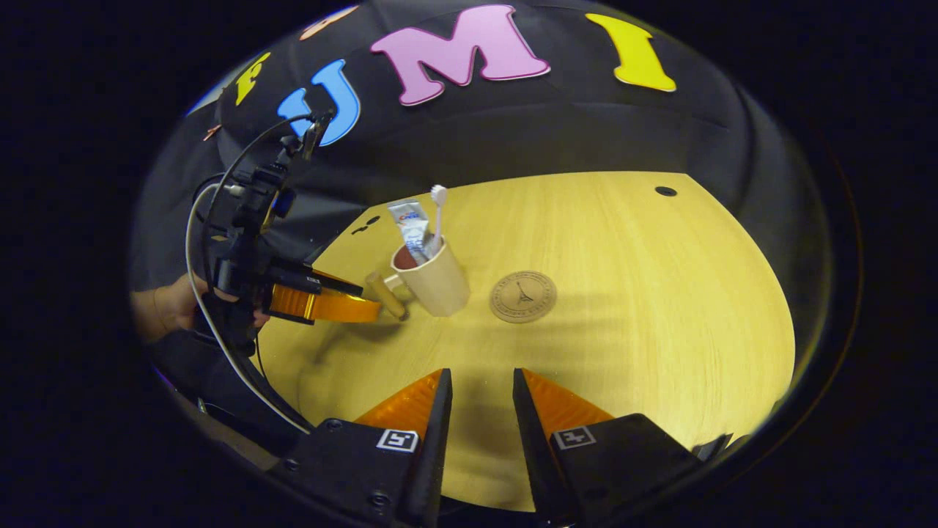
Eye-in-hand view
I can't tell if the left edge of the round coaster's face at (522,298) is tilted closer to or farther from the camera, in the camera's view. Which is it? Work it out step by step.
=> Normal (right, down, forward): x=-0.35, y=-0.74, z=-0.58
Result: farther from the camera
